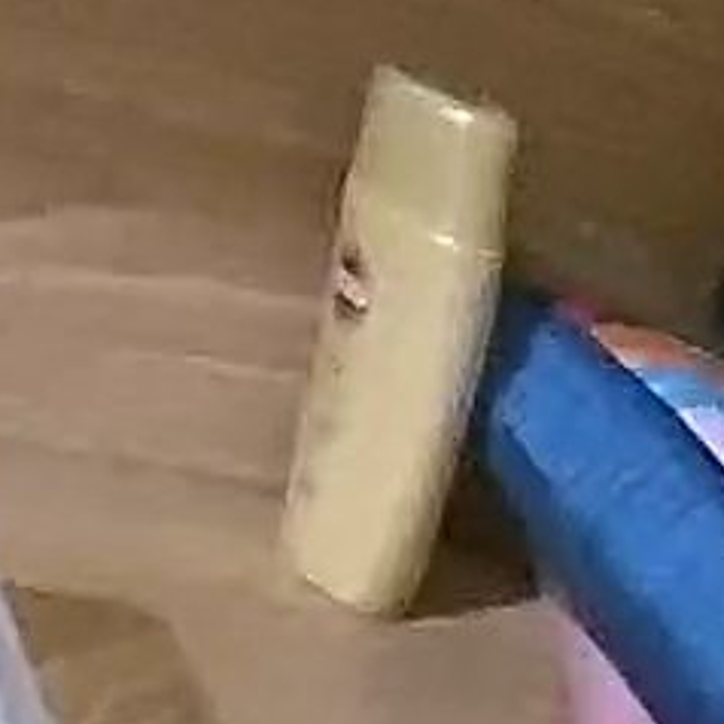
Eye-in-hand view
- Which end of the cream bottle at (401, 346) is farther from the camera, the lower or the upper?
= the lower end
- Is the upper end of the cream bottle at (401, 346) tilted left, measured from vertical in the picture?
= no
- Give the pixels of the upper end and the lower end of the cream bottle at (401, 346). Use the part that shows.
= (444, 83) and (341, 608)
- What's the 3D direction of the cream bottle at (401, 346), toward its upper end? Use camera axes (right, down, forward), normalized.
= [0.25, -0.93, -0.28]
